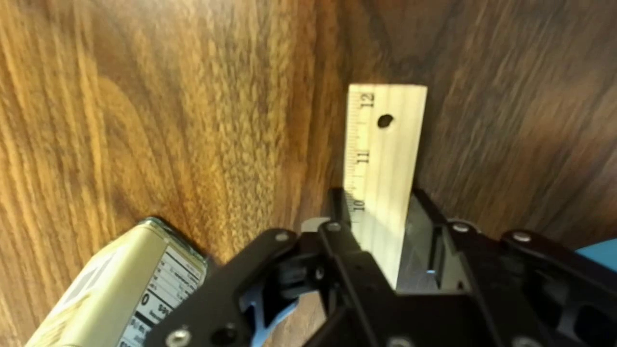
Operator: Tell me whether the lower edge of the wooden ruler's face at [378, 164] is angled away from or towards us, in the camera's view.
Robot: away
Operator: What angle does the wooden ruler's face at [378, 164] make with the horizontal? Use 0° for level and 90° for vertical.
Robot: 3 degrees
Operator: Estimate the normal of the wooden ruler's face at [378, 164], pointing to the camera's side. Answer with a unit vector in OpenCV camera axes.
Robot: [0.02, 0.43, -0.90]
